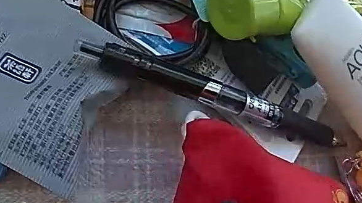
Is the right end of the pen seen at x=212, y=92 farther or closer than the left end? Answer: Farther
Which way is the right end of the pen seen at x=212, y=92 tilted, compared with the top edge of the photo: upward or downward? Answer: Down
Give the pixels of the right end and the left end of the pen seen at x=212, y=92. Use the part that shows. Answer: x=344, y=144 and x=77, y=44
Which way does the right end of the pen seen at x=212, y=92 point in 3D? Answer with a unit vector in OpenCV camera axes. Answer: x=0.88, y=0.30, z=0.37
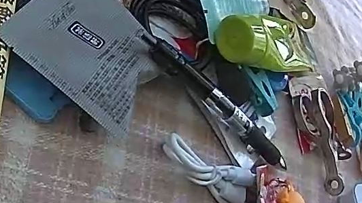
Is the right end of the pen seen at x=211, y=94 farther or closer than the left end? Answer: Farther
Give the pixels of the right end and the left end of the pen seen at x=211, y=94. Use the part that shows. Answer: x=285, y=169 and x=131, y=24
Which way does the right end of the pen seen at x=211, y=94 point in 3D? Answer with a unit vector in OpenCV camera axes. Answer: x=0.66, y=0.53, z=0.54
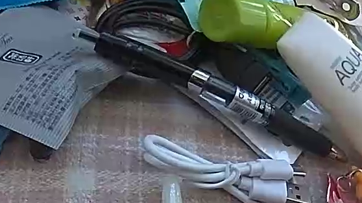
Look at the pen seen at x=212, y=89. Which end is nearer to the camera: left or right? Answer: Left
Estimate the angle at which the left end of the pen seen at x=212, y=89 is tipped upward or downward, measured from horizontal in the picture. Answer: Up by 25°
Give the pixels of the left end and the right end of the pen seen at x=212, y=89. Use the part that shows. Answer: x=75, y=34 and x=343, y=159
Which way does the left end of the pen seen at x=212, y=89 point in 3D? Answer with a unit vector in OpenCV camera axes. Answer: x=-0.89, y=-0.40, z=-0.21
